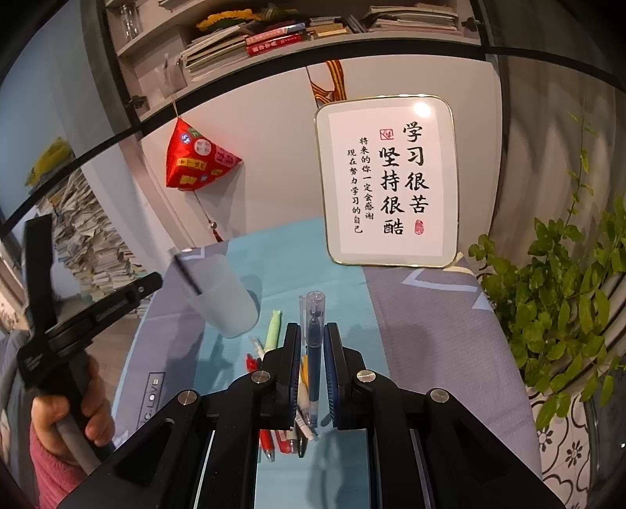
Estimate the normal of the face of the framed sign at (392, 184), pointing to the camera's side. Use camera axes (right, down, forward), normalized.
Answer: x=-0.36, y=0.30, z=-0.88
